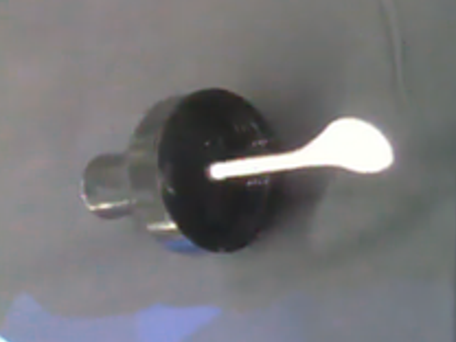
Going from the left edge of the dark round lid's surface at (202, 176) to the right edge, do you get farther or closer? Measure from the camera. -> farther
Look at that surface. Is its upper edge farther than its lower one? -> yes
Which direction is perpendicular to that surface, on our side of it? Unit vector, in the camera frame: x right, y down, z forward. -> x=0.73, y=-0.11, z=-0.68
